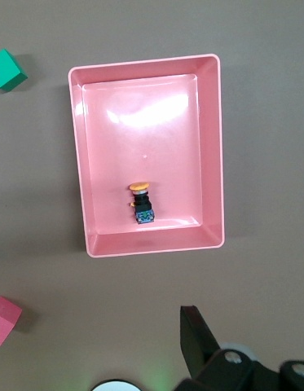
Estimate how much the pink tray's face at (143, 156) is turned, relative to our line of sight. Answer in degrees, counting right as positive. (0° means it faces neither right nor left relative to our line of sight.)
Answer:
4
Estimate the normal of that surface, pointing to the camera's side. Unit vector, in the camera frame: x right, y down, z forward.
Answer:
x=0.10, y=0.20, z=-0.98
